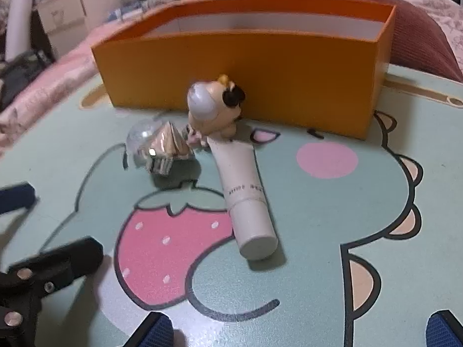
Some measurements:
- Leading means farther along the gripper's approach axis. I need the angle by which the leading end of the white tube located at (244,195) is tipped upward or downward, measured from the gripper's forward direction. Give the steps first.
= Ends: upper (228,131); lower (261,259)
Axis, lower to upper (right, down, forward): (-0.14, -0.61, 0.78)
Fingers: (0.21, -0.09, 0.97)
Result: upward by 35 deg
